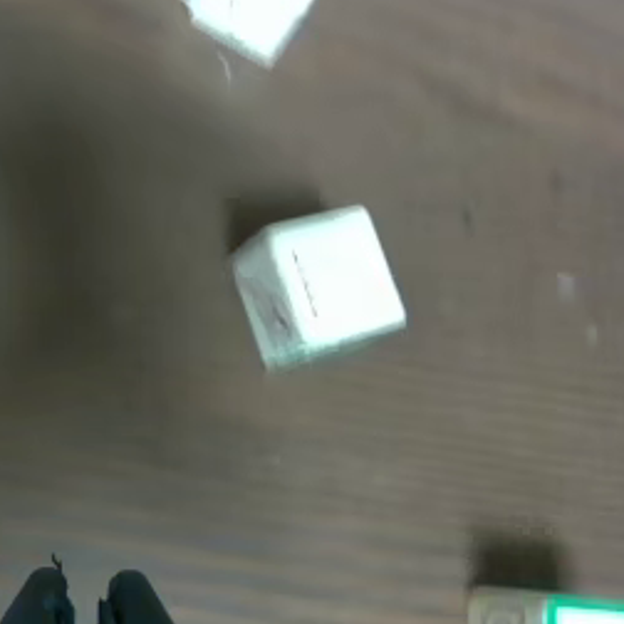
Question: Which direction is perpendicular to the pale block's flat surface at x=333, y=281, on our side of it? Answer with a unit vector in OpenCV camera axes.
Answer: x=0.45, y=-0.21, z=-0.87

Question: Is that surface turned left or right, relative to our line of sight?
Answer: right

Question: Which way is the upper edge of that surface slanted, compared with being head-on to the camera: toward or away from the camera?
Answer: away from the camera

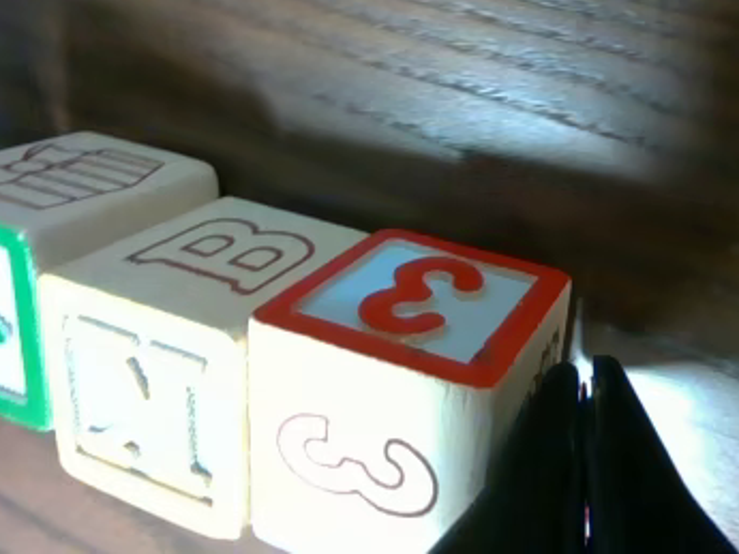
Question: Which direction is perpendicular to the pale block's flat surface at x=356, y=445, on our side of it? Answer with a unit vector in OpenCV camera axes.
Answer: x=-0.53, y=0.34, z=-0.78

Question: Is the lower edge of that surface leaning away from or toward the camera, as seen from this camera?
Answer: away from the camera

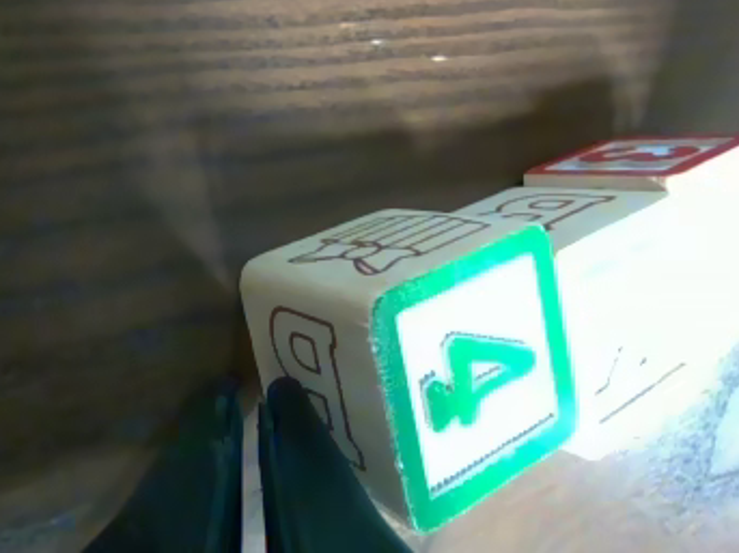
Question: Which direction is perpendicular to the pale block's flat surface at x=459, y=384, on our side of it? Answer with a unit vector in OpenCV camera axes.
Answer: x=0.55, y=0.12, z=-0.83

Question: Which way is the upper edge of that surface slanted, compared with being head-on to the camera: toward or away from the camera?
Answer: toward the camera

